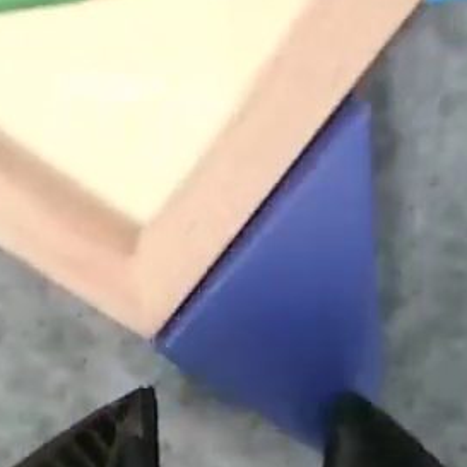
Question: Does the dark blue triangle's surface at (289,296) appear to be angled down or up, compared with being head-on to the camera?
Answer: Down

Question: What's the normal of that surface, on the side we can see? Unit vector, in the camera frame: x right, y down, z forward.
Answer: [0.01, 0.34, -0.94]

